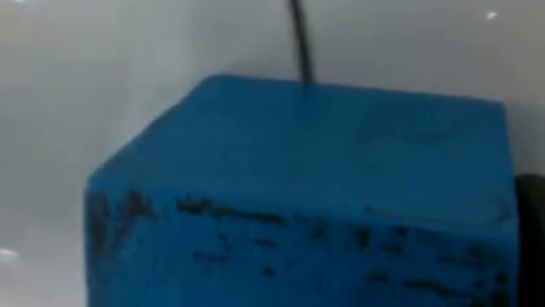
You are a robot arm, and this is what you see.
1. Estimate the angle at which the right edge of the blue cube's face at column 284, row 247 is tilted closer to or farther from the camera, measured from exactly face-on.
closer by 16°
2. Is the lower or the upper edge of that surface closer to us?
upper
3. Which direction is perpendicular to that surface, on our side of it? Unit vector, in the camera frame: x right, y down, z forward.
(-0.27, 0.31, -0.91)
